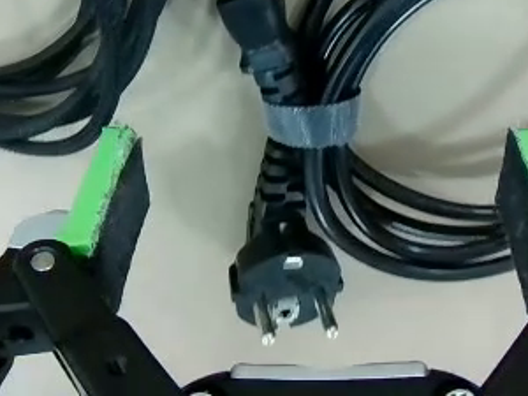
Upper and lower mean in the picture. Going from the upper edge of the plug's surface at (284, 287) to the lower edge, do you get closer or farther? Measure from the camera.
farther

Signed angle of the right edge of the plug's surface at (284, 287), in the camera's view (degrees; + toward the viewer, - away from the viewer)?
-10

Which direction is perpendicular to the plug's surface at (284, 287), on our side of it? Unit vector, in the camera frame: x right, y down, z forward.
(0.10, 0.53, -0.84)

